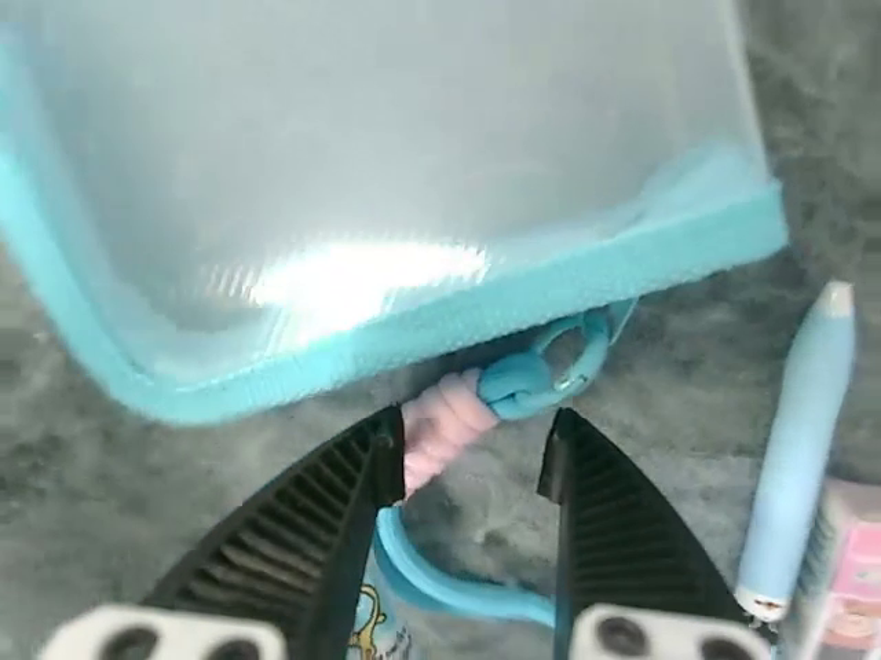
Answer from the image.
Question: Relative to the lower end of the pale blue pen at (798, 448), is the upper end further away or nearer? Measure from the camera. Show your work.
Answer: Ends: upper (837, 281); lower (757, 618)
Axis, lower to upper (right, down, forward): (0.05, -0.96, -0.28)
Result: nearer

